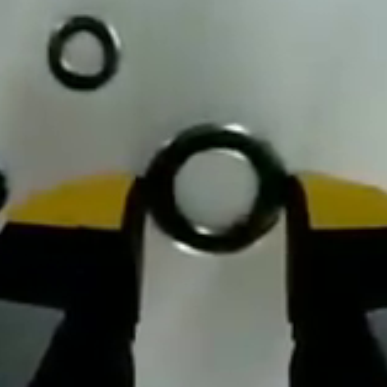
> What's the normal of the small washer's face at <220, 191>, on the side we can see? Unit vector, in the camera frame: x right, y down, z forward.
(-0.01, 0.25, -0.97)
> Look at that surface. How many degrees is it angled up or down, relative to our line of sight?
down by 14°
